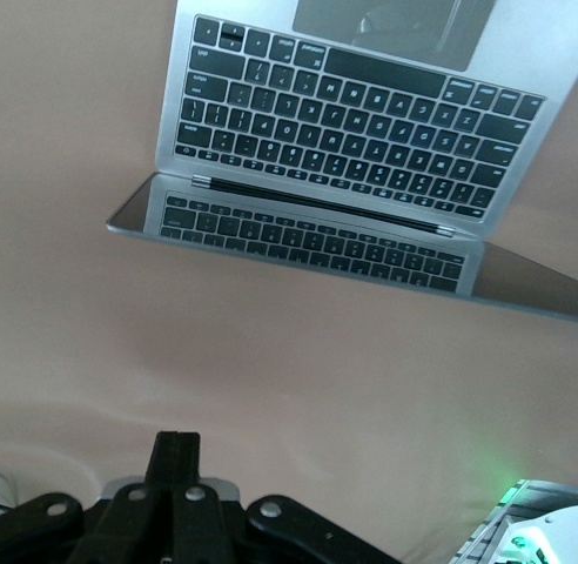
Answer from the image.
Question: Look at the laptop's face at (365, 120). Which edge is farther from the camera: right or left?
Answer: the right edge

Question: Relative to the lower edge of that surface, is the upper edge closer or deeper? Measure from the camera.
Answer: closer

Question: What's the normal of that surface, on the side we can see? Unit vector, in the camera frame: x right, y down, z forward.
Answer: x=0.14, y=0.48, z=-0.87

